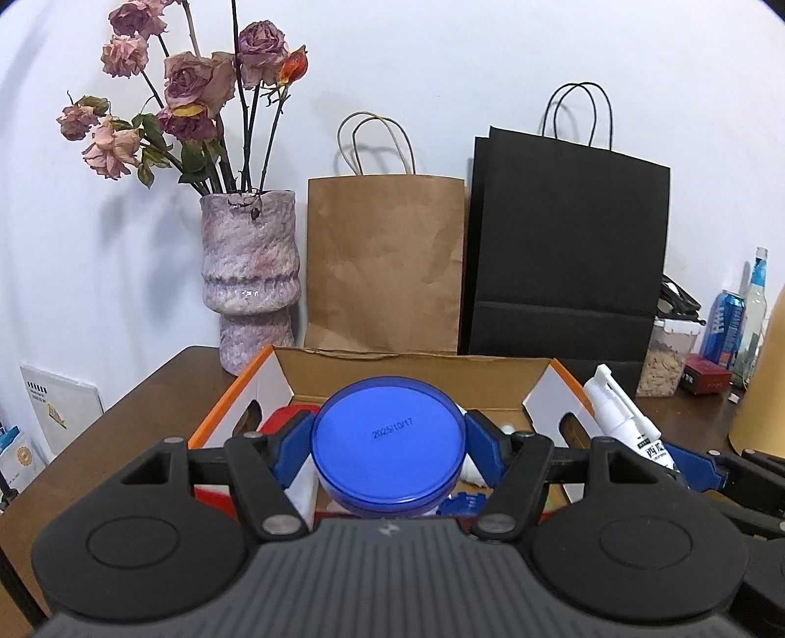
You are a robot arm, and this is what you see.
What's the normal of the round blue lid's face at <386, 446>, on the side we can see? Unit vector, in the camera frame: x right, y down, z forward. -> [-0.03, -0.72, -0.69]
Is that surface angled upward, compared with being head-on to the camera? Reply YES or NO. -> YES
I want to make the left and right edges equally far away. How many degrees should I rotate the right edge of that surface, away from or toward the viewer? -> Turn it 3 degrees away from the viewer
